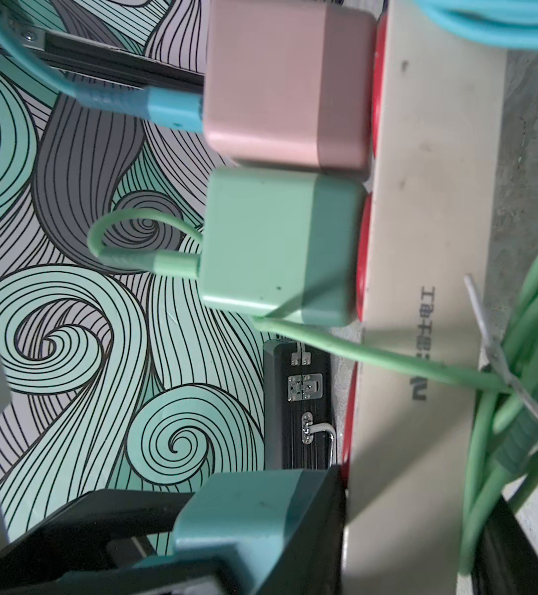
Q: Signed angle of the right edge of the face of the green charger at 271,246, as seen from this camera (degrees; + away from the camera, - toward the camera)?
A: -26
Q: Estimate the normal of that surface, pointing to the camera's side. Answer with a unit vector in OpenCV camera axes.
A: x=-0.44, y=0.00, z=-0.90
